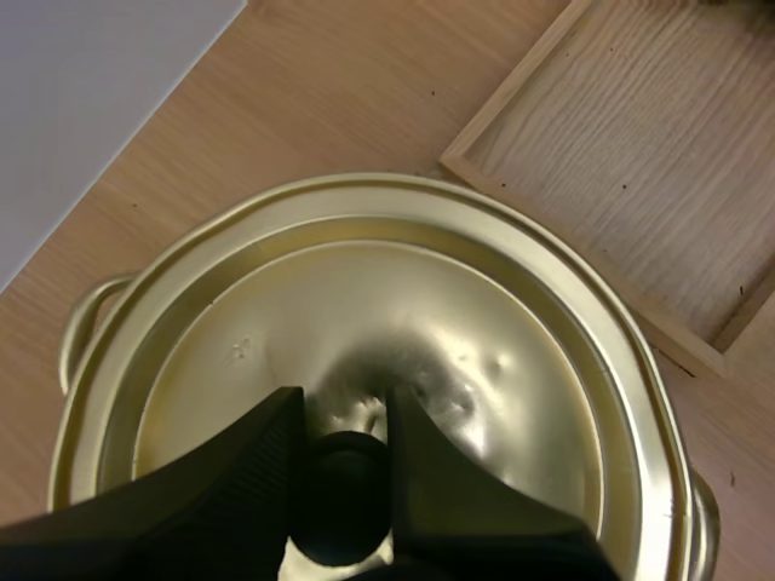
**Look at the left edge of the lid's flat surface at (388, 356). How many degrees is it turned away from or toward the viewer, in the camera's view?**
Away by 4°

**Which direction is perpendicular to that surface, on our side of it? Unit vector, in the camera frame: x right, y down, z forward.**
[-0.08, -0.06, -0.99]

